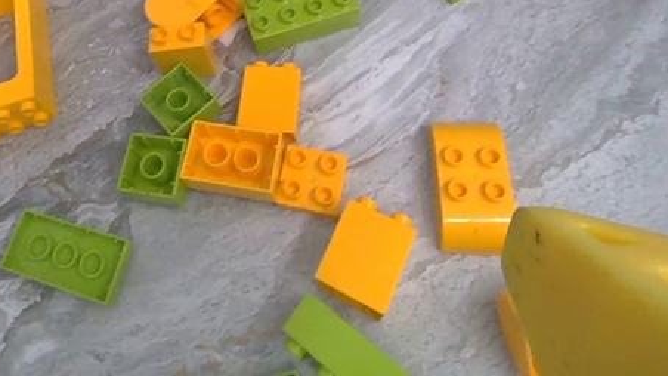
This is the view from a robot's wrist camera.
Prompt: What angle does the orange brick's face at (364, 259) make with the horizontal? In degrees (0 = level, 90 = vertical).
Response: 1 deg.

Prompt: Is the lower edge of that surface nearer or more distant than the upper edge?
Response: Nearer.

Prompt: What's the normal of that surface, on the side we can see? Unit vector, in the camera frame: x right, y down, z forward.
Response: (-0.01, -0.26, -0.97)

